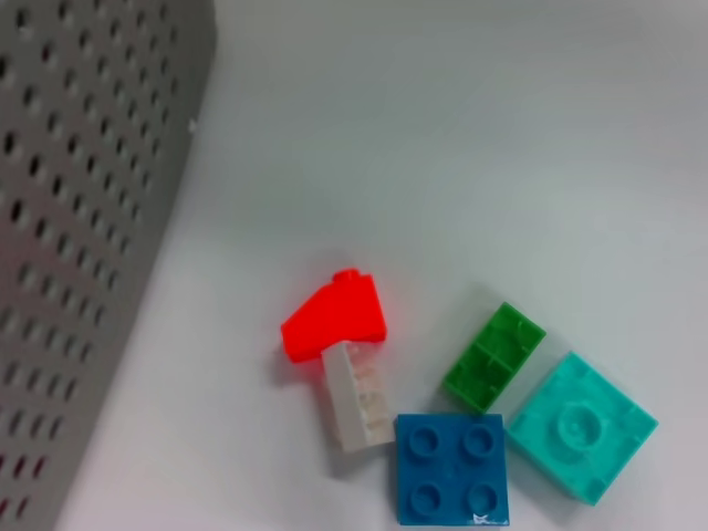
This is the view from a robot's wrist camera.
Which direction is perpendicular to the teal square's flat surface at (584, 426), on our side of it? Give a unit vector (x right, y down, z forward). x=-0.05, y=-0.32, z=-0.95
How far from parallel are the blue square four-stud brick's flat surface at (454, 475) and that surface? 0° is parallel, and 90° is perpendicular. 2°.
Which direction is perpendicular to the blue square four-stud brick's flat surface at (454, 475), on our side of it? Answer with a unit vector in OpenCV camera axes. x=-0.02, y=-0.31, z=-0.95
